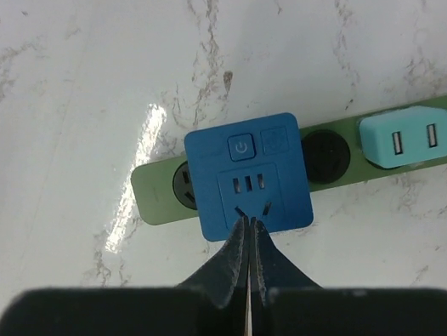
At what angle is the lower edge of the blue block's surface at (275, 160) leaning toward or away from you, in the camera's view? away by 4 deg
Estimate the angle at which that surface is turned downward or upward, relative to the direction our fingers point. up by 42 deg
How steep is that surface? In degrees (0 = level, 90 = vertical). 2 deg
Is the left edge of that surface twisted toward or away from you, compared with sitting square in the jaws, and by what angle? away by 5 deg
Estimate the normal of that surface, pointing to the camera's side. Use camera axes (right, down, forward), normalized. (-0.17, 0.09, -0.98)
